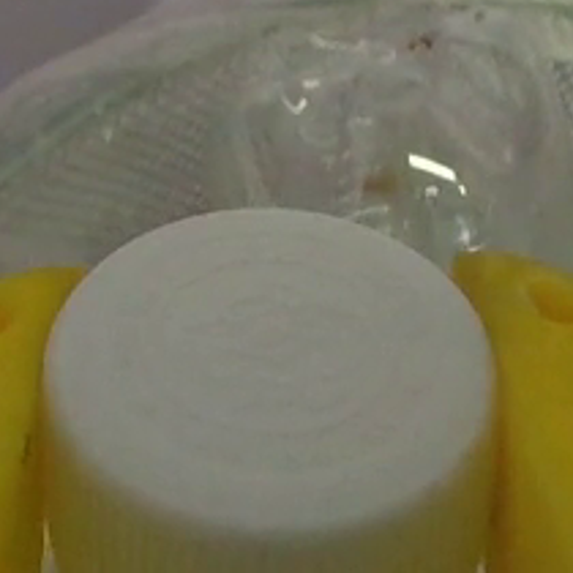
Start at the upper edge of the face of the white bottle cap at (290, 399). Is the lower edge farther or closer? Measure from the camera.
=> closer
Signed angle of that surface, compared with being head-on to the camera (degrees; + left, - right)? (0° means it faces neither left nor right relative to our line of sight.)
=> -4
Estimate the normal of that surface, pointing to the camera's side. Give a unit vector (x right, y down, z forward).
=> x=0.05, y=-0.66, z=-0.75
